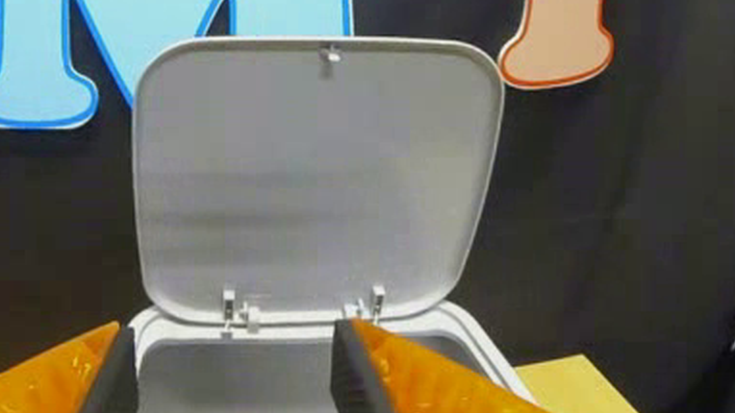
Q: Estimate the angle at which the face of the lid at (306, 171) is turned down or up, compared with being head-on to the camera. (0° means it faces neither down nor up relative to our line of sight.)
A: 28 degrees down
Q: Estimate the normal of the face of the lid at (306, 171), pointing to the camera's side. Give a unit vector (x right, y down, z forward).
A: x=0.20, y=0.52, z=-0.83
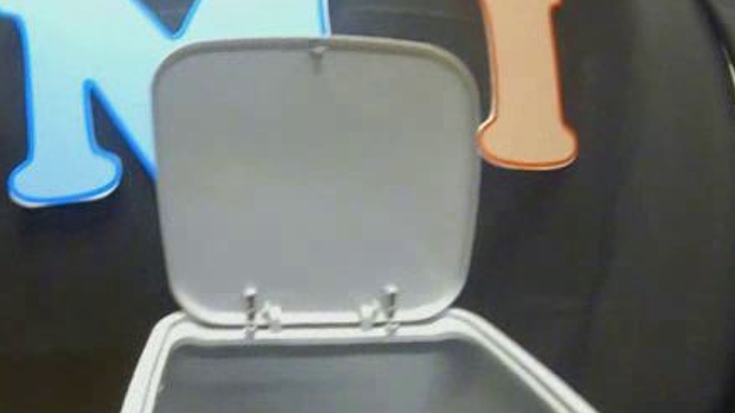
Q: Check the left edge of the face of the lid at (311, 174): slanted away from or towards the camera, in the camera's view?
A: towards
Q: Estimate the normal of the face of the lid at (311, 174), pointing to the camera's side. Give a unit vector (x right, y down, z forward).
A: x=0.23, y=0.19, z=-0.95
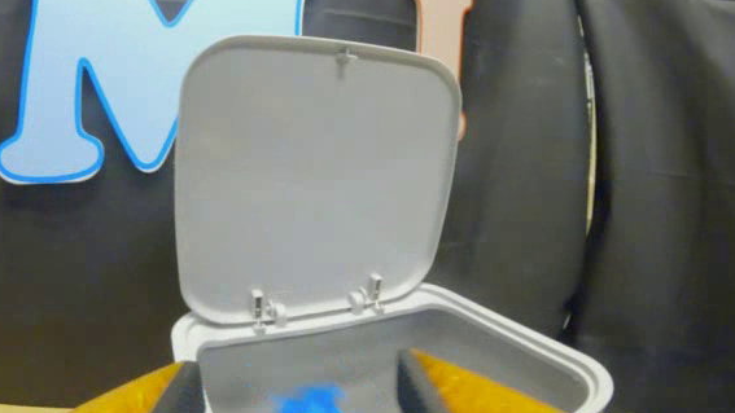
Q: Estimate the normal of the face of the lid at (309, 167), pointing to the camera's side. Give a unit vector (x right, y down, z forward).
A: x=0.55, y=0.30, z=-0.78
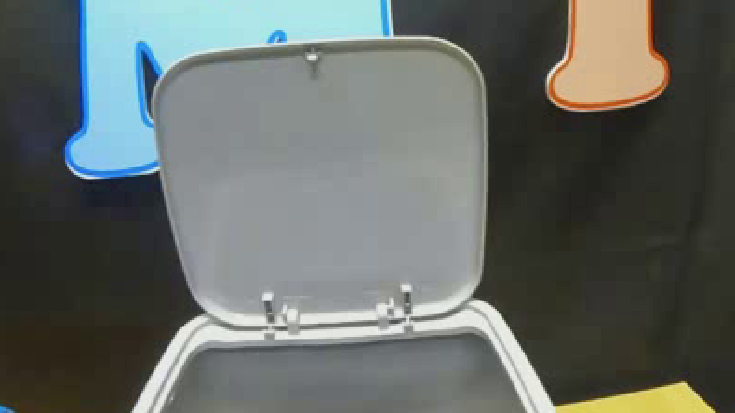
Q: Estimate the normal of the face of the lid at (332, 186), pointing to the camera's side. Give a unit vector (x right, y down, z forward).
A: x=0.02, y=0.38, z=-0.92
